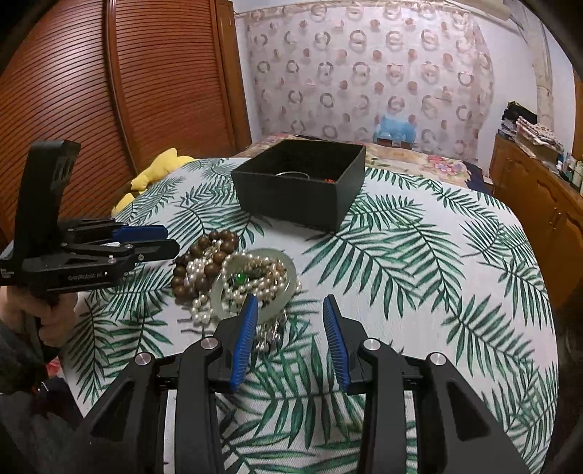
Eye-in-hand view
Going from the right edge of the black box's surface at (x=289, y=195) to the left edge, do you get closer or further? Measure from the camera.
further

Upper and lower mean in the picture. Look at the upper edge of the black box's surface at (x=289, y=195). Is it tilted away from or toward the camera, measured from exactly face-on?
toward

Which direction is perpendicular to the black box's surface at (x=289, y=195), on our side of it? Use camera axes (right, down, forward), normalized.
(-0.47, 0.62, -0.63)

